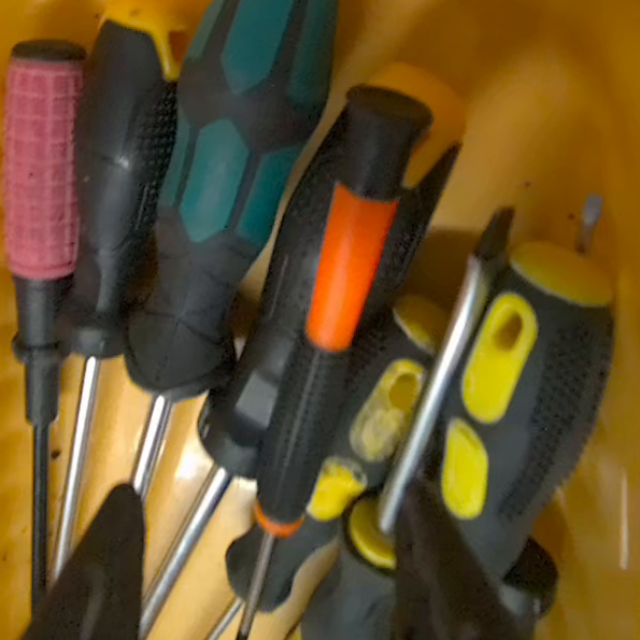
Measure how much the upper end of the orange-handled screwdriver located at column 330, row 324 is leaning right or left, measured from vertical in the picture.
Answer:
16° right
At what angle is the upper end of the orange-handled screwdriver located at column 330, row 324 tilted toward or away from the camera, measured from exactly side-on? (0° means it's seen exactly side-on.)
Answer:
35° toward
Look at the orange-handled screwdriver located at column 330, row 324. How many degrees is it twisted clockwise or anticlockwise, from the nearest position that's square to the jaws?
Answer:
12° clockwise
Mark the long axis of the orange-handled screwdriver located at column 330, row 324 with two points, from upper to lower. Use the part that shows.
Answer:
column 395, row 90 and column 254, row 593
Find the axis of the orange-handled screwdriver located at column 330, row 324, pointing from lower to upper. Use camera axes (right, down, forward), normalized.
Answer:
(0.25, -0.81, -0.53)
